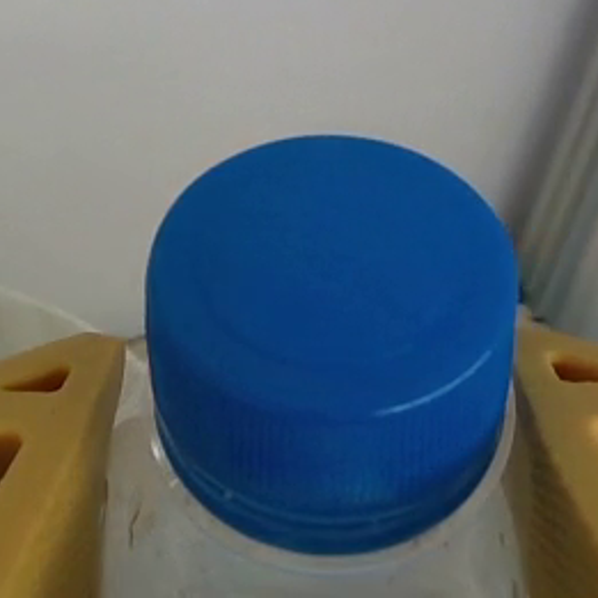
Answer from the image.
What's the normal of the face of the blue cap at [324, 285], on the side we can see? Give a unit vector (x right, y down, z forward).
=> (0.01, -0.62, -0.79)
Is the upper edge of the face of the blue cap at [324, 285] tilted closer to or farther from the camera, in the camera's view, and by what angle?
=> 39° farther
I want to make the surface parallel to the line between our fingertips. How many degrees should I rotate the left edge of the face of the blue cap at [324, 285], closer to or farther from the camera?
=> turn it 1° farther from the camera
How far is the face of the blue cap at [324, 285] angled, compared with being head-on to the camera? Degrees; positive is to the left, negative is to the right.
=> -2
